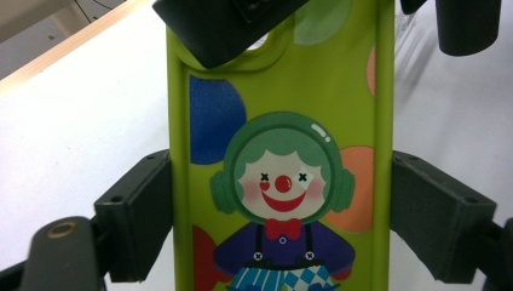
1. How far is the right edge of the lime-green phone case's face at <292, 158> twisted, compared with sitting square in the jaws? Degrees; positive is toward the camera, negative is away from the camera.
0
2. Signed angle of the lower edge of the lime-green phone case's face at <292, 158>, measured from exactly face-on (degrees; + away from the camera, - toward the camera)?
6
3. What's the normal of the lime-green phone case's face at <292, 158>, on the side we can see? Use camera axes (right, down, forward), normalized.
(-0.01, 0.06, -1.00)
